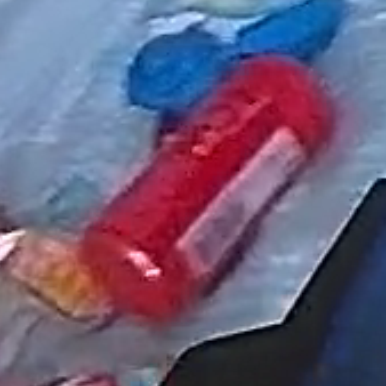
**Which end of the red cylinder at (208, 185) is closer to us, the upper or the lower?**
Lower

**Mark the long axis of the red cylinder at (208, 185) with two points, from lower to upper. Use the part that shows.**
(111, 300) and (308, 71)

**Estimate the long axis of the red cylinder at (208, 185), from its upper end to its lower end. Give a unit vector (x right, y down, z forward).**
(-0.57, 0.63, -0.53)

